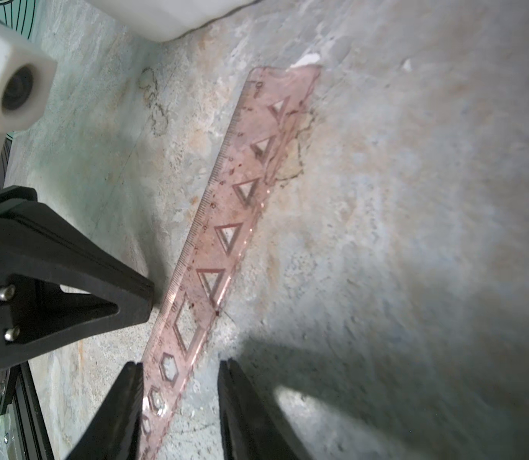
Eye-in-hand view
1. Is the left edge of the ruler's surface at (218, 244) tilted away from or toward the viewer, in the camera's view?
Away.
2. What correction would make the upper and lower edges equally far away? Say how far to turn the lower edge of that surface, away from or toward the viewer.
Turn it 2 degrees away from the viewer.
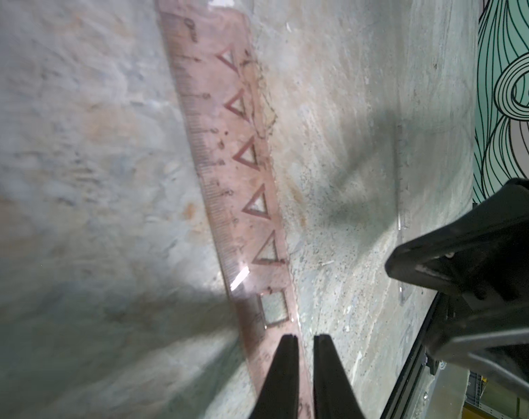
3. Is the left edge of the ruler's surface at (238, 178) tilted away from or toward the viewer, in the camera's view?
Toward.
